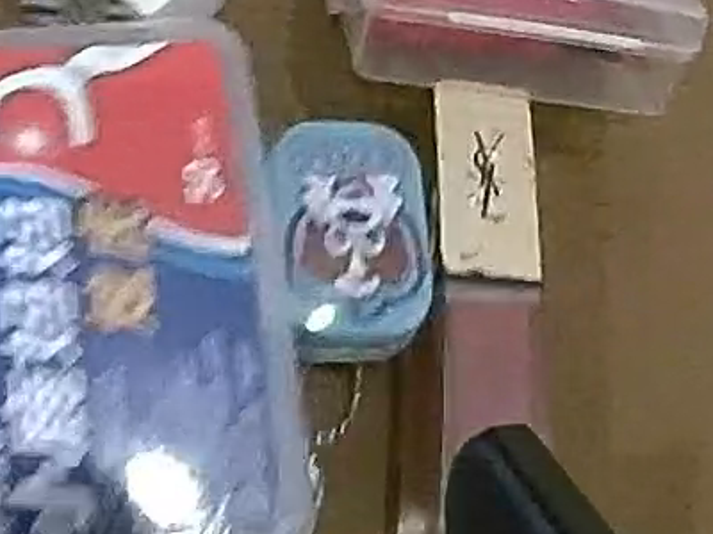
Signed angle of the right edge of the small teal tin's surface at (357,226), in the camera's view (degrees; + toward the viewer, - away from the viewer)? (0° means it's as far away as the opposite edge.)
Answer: -22
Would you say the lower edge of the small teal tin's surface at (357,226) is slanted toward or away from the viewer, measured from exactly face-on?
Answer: toward the viewer
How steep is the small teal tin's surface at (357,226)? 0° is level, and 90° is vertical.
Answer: 2 degrees
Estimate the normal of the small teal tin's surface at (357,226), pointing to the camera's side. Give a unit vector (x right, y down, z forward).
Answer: x=0.36, y=-0.28, z=-0.89
